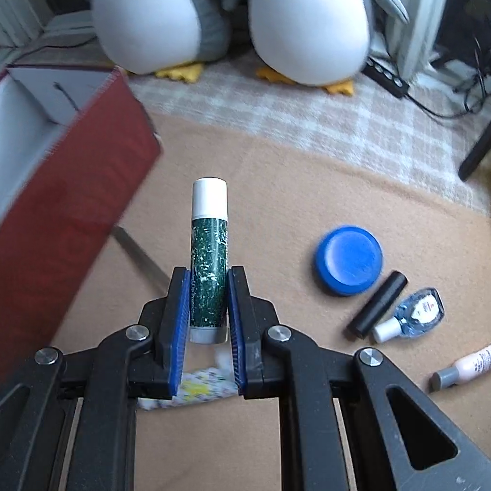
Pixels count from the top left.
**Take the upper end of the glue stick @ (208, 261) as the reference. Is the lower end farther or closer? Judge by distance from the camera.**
closer

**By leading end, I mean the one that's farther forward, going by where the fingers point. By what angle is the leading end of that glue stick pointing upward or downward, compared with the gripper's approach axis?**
56° upward

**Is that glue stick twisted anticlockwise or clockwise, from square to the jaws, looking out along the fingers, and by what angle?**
1° clockwise

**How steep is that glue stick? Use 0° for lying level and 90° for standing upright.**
9°

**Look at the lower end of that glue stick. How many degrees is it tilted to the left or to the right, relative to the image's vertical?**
1° to the left

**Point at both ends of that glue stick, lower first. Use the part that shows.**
(207, 344) and (209, 177)

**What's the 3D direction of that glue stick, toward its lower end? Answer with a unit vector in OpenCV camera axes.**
[0.02, 0.98, -0.18]

